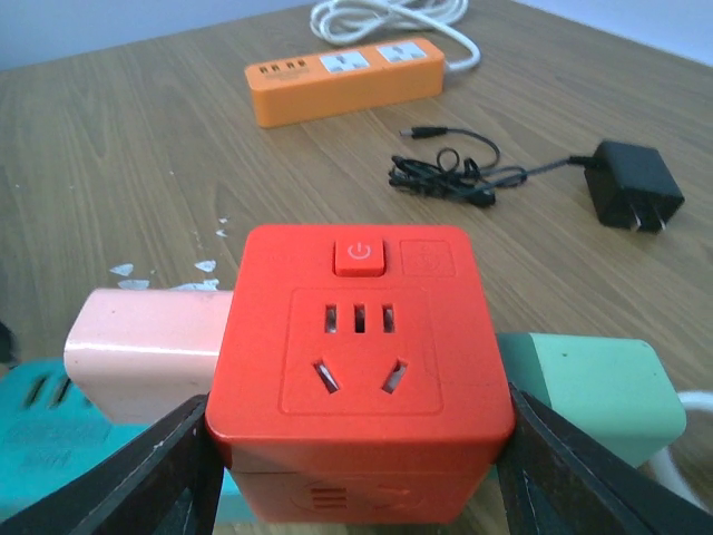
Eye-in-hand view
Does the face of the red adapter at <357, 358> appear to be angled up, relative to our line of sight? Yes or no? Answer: Yes.
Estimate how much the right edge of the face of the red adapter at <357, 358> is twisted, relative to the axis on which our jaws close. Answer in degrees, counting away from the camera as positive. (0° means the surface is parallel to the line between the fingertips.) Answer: 2
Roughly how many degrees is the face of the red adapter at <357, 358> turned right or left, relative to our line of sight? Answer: Right by 2 degrees.
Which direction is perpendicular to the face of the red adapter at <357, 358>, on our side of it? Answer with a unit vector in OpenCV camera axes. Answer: [0.02, -0.67, -0.75]
